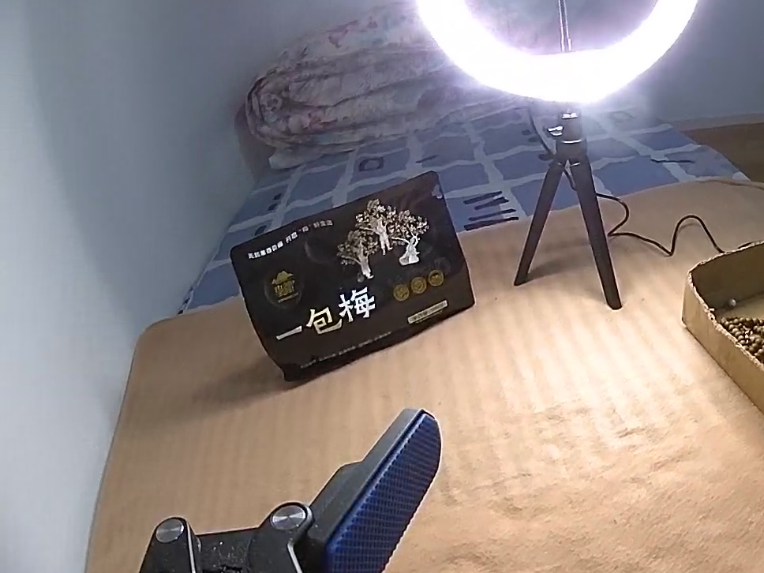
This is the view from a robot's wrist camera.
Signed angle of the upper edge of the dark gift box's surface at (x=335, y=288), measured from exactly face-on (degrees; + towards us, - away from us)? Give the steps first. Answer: Normal (right, down, forward): (0.09, 0.09, -0.99)
Result: 5
